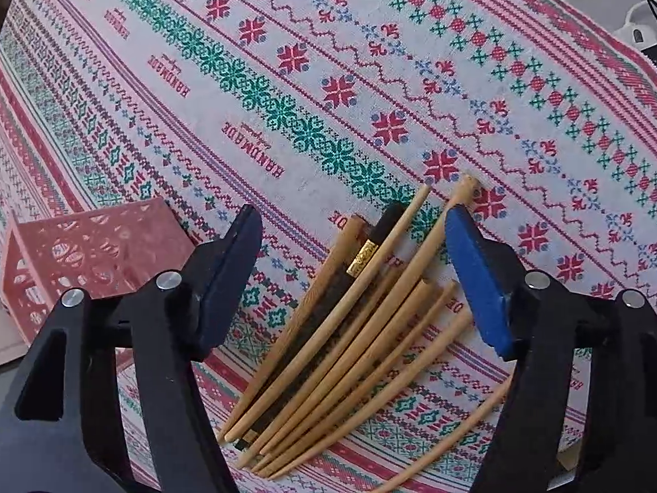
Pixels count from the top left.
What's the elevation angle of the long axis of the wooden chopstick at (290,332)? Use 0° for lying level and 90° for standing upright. 1 degree
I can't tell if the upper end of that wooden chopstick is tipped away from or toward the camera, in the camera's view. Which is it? toward
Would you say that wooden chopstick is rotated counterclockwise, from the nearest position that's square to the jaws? no
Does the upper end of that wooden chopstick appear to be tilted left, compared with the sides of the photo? no
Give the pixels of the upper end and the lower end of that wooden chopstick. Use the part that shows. (360,217) and (216,441)
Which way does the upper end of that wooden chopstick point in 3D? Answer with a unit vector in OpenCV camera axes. (0.46, -0.80, -0.37)
